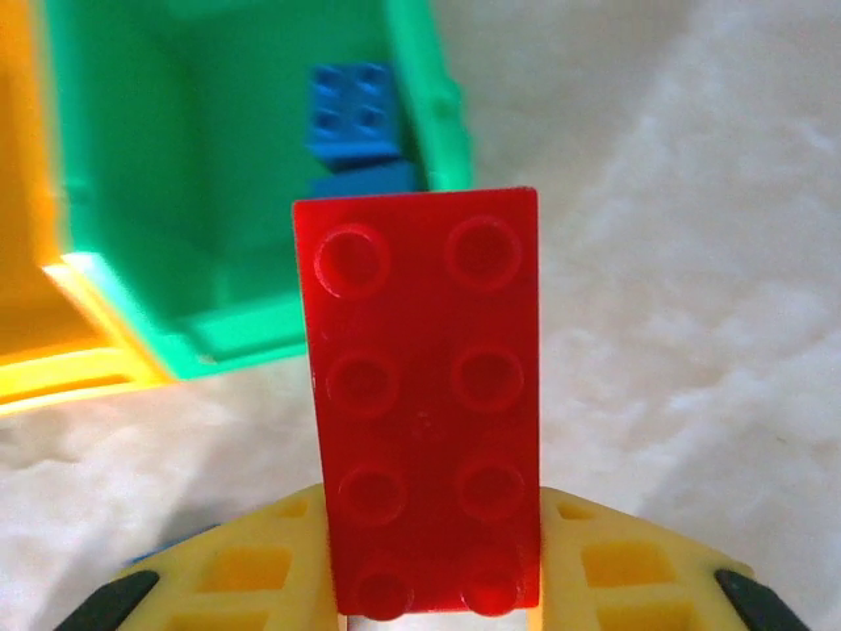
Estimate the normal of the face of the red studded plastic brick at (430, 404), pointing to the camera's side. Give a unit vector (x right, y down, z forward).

x=-0.01, y=0.18, z=-0.98

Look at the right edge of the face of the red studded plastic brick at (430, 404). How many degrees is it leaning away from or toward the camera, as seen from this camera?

0 degrees

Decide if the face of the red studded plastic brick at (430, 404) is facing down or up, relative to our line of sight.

Down

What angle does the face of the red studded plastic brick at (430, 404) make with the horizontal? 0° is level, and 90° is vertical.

16 degrees

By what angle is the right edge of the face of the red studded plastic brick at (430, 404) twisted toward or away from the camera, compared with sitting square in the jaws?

1 degree toward the camera

